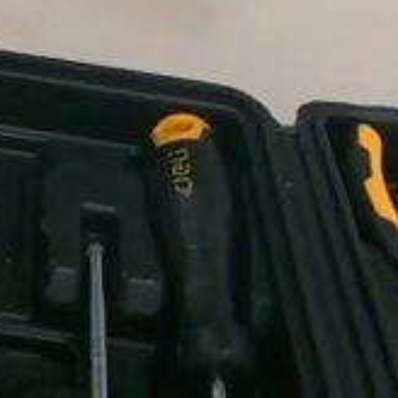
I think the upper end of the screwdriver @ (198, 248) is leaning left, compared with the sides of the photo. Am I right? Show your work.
Ends: upper (179, 114); lower (220, 397)
Result: Yes
